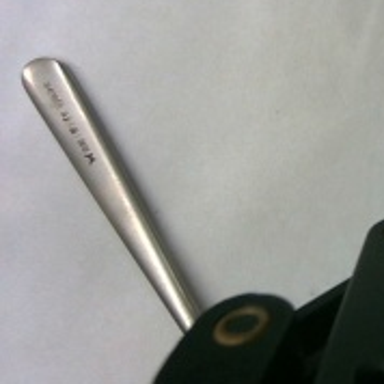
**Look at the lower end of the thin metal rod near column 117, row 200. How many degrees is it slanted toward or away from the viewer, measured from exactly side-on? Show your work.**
Ends: lower column 194, row 325; upper column 32, row 60
Axis, upper to lower (right, down, forward): (0.48, 0.86, -0.17)
Result: 13° toward

